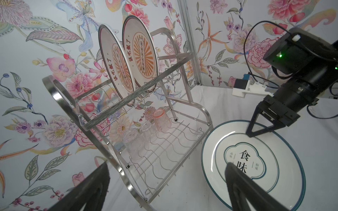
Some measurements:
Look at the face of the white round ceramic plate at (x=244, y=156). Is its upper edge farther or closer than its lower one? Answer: Farther.
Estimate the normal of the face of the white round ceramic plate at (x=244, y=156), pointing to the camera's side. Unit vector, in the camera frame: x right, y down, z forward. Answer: (-0.25, -0.57, -0.78)
